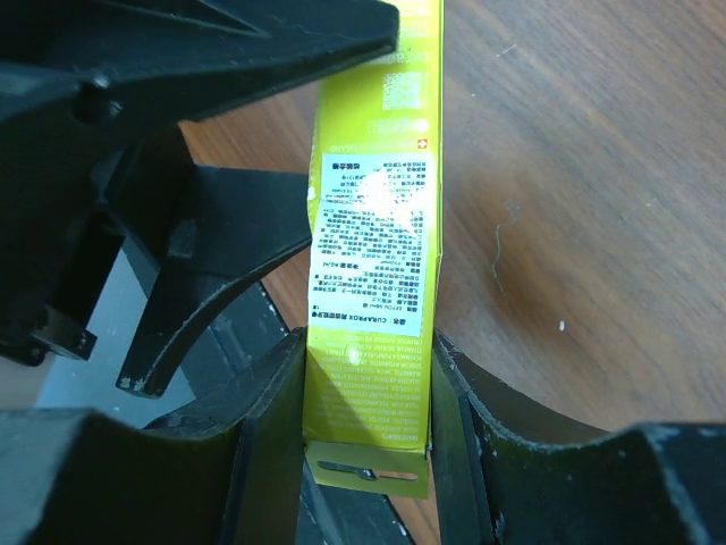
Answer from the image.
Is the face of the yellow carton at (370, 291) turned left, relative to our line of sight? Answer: yes
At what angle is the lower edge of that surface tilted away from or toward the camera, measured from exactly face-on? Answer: toward by 9 degrees
